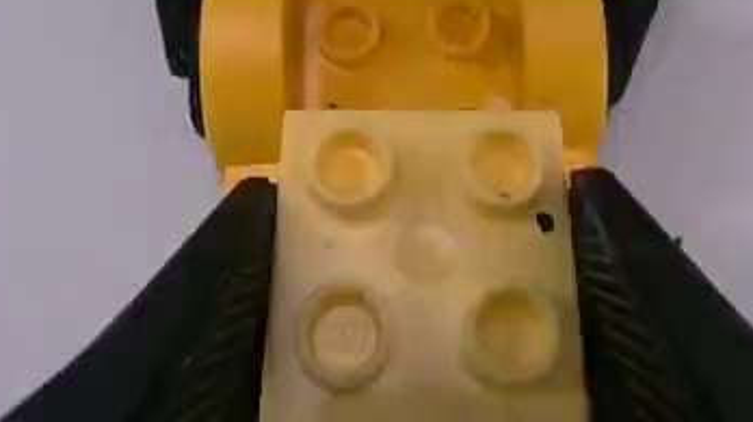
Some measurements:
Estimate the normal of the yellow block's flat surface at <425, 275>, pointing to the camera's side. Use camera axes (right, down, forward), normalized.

(-0.01, -0.25, -0.97)

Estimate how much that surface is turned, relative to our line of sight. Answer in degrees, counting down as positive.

-10

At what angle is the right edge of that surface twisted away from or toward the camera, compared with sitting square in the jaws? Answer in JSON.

{"direction": "away", "degrees": 3}

